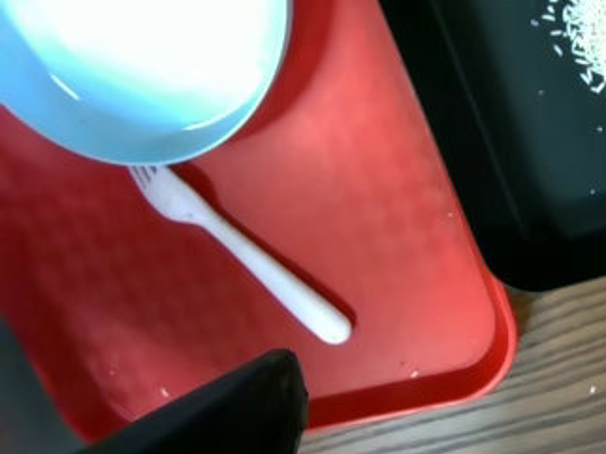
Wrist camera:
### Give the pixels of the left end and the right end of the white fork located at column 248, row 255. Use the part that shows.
column 135, row 164 and column 348, row 336

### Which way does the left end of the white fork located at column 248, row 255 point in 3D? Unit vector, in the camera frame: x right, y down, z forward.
[-0.73, -0.66, 0.15]

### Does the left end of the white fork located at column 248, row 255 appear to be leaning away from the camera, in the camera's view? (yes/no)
Yes.

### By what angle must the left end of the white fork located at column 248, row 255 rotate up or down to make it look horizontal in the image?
Turn it 39° down.

